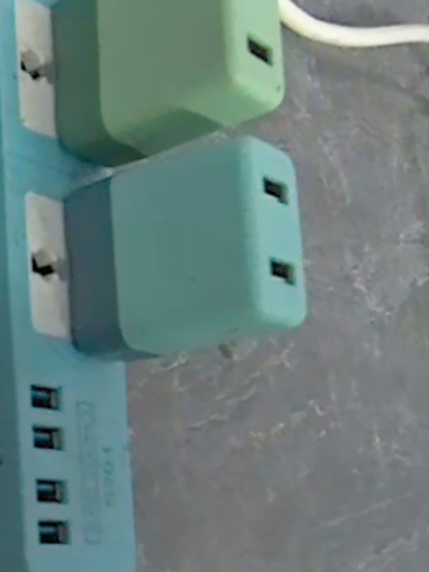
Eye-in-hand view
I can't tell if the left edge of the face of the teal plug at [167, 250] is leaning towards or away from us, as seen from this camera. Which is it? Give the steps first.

Normal (right, down, forward): x=-0.42, y=-0.14, z=-0.89
Result: away

